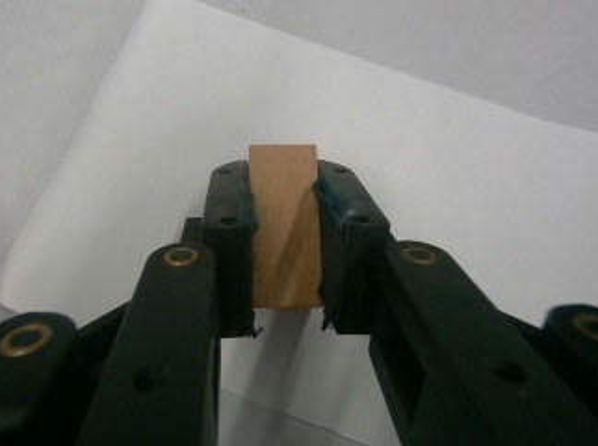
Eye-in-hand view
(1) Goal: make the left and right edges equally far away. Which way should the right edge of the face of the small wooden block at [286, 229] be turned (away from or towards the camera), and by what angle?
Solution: Turn it 4° towards the camera
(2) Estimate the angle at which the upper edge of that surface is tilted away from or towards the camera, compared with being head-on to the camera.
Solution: 4° away
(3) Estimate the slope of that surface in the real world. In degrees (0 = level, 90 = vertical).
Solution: 6°
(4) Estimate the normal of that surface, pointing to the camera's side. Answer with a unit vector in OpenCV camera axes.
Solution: x=0.10, y=-0.08, z=-0.99
